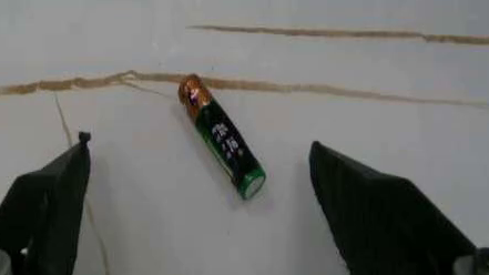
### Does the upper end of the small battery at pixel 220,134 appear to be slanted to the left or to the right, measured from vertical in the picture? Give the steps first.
Ends: upper 183,78; lower 257,190
Result: Left.

